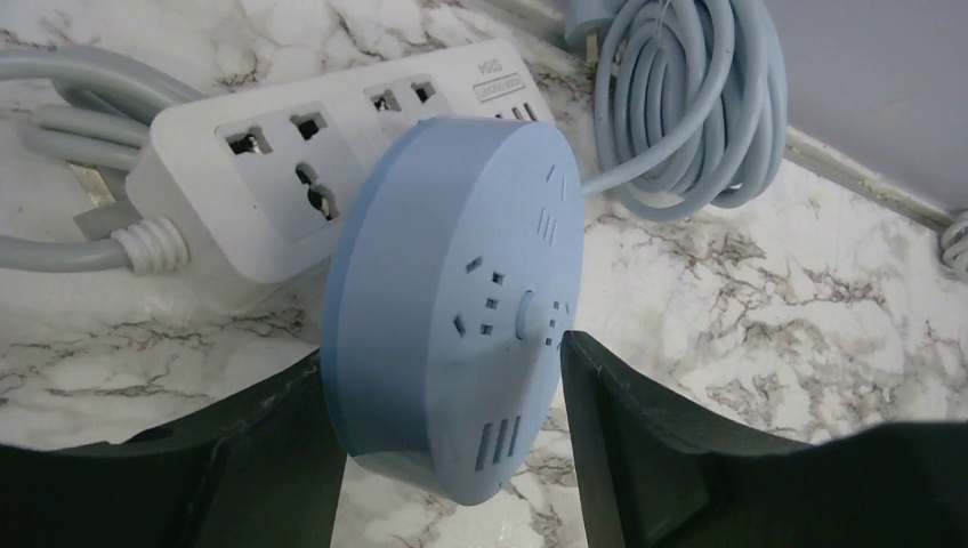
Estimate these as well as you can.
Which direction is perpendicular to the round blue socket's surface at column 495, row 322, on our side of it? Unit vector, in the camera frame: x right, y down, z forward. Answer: x=0.87, y=0.13, z=-0.48
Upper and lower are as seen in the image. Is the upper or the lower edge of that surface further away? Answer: Lower.
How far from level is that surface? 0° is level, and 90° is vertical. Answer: 38 deg.
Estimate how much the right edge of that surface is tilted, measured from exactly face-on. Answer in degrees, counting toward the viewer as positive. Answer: -63
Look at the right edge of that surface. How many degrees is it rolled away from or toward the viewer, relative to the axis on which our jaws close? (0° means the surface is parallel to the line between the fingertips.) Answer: 60 deg away.
